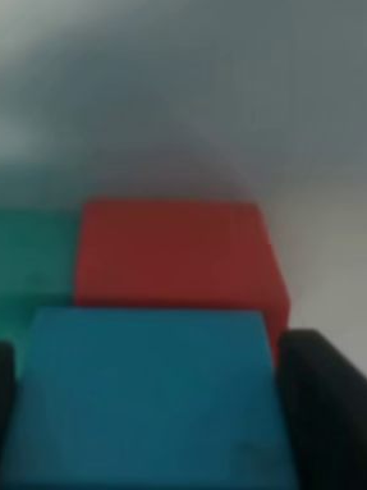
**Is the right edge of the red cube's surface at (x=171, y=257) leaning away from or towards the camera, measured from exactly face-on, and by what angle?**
Away from the camera by 7 degrees.

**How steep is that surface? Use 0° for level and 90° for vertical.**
82 degrees.

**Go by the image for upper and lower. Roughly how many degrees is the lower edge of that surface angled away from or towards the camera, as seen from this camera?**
Towards the camera by 59 degrees.

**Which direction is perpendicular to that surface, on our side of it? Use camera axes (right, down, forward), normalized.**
[0.07, -0.87, -0.50]

